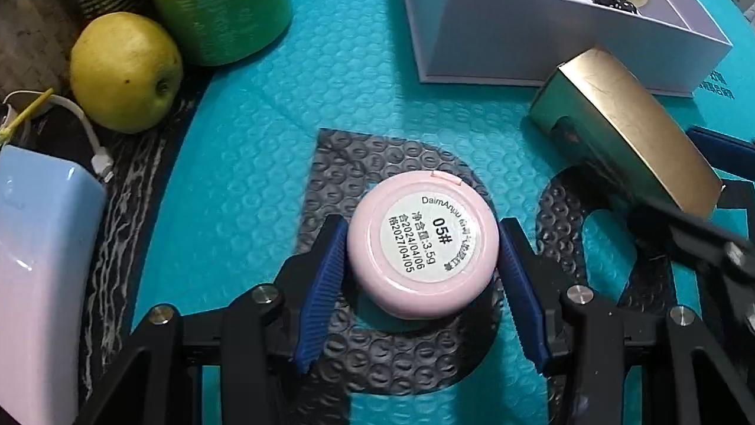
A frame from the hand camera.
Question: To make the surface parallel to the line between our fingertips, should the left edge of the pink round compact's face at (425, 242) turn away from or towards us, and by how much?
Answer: 0°

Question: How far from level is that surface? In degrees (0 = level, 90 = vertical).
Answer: 8°

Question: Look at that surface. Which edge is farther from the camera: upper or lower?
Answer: the upper edge

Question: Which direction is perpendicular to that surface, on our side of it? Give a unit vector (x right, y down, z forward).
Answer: x=-0.09, y=-0.40, z=-0.91

